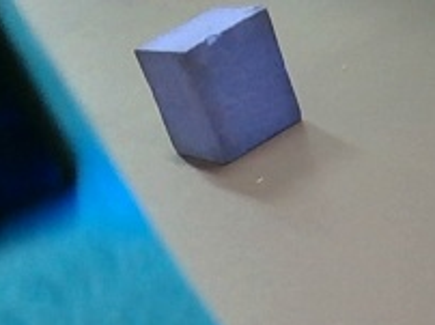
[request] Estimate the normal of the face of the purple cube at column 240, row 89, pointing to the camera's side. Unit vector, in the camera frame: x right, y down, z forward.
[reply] (0.54, 0.10, -0.84)
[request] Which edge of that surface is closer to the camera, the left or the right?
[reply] the left edge
